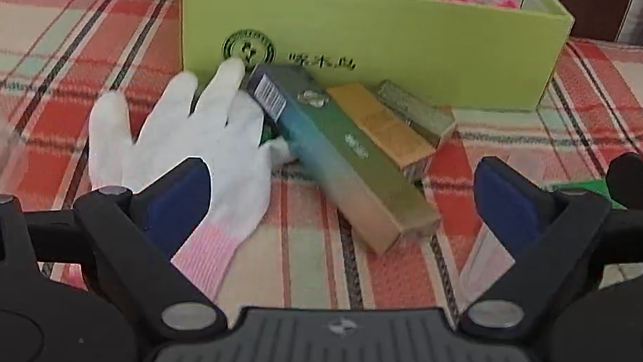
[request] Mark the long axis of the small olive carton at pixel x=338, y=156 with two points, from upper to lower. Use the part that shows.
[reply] x=263, y=62 and x=415, y=247
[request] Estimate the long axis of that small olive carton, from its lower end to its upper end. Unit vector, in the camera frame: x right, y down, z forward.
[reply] [-0.54, -0.71, 0.46]
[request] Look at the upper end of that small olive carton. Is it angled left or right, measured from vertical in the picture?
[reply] left
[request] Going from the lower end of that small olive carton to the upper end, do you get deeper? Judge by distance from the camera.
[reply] yes
